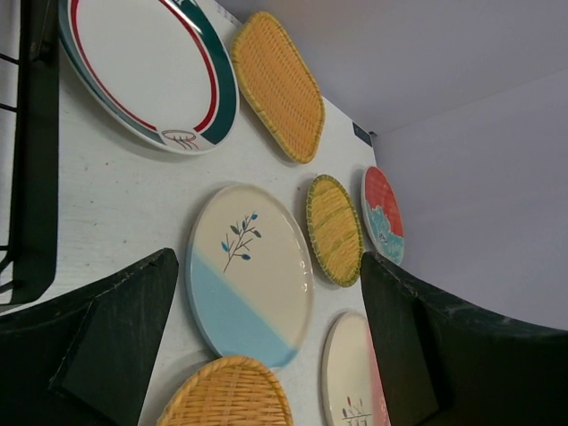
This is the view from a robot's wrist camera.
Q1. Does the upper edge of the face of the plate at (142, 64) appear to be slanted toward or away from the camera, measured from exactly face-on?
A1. Away from the camera

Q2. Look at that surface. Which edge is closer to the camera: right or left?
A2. The left edge

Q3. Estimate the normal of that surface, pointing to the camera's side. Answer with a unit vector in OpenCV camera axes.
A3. x=0.80, y=-0.25, z=-0.54

